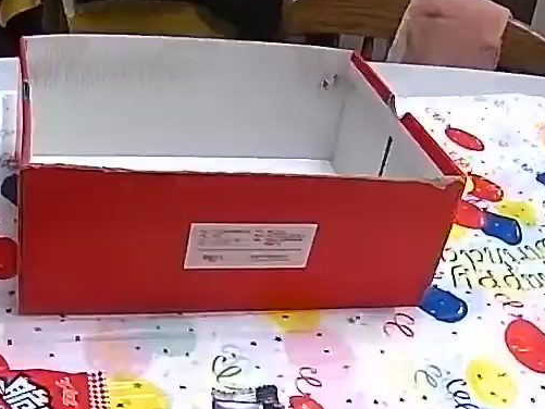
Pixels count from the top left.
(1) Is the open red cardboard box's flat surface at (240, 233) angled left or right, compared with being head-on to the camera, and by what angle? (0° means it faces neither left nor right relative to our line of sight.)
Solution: right by 16 degrees
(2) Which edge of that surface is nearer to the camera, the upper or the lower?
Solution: upper
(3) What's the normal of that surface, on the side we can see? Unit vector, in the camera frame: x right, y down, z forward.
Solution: x=0.24, y=0.59, z=-0.77
